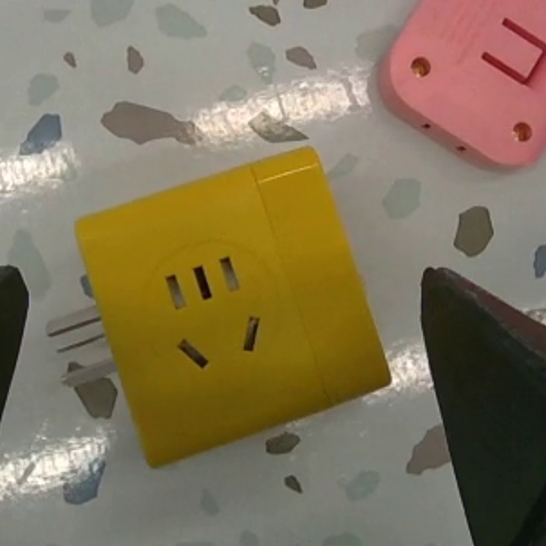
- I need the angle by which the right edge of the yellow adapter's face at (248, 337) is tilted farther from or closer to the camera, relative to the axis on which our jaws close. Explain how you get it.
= Normal (right, down, forward): x=0.07, y=0.04, z=-1.00
Line between the fingertips: x=1.00, y=0.00, z=0.04
Result: Farther from the camera by 2 degrees.
